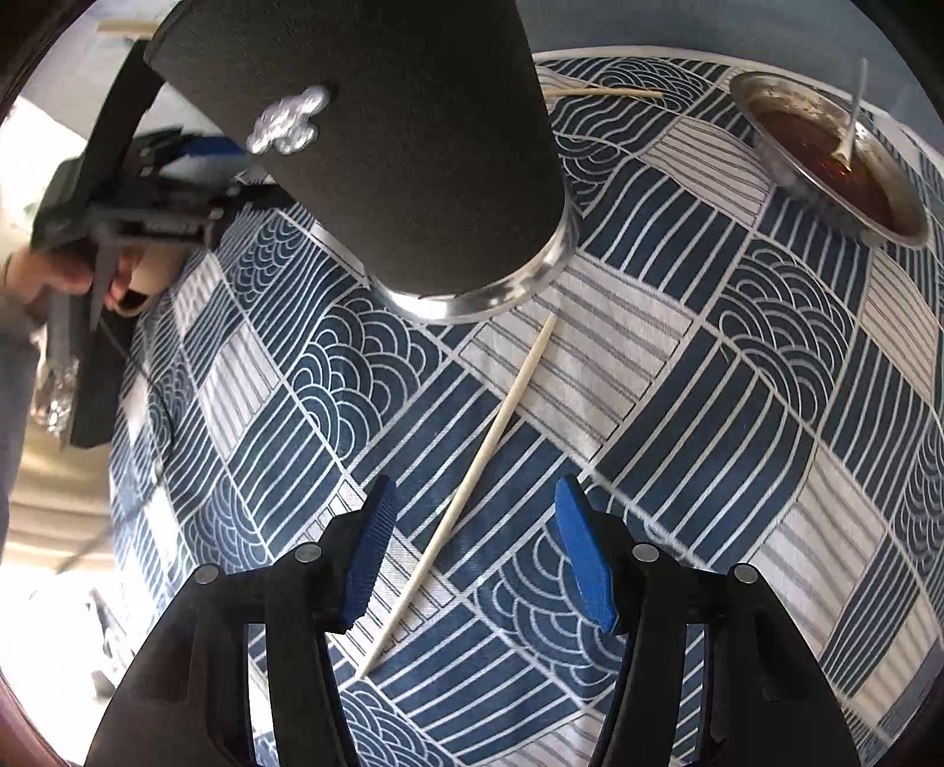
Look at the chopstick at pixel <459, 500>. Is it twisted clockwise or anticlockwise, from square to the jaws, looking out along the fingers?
Clockwise.
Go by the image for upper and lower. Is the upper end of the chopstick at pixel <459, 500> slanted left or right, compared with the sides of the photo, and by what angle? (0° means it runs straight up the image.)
28° right.
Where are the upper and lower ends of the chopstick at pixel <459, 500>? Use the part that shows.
<554, 314> and <357, 678>
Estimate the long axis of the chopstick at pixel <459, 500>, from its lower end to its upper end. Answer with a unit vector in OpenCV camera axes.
x=0.46, y=-0.88, z=0.10
